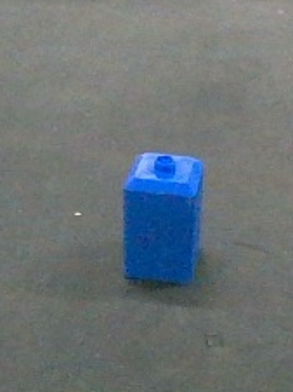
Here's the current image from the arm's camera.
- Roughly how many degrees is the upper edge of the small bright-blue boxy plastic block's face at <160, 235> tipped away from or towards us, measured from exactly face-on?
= Towards by 34 degrees
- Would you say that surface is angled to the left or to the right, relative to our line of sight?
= Left
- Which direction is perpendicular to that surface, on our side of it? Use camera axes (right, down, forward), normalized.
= (-0.19, 0.51, -0.84)
